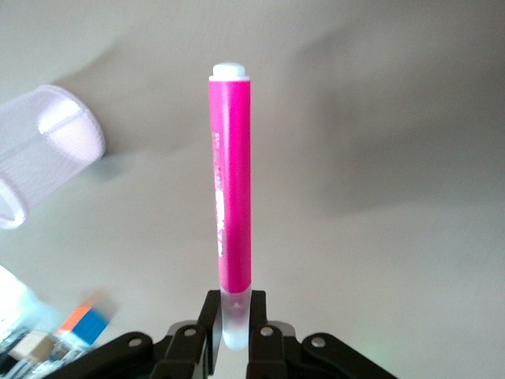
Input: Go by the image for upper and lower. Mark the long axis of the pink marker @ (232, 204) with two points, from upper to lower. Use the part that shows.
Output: (228, 63) and (238, 349)
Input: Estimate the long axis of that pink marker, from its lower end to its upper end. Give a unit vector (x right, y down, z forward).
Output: (0.00, -0.90, -0.43)
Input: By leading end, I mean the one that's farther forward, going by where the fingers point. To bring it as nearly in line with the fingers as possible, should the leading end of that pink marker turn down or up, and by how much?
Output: Turn it up by 69 degrees.
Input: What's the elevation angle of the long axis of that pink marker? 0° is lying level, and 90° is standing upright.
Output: 14 degrees.
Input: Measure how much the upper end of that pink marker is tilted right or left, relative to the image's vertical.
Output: Left by 2 degrees.
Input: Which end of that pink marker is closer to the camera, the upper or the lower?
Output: The upper end.
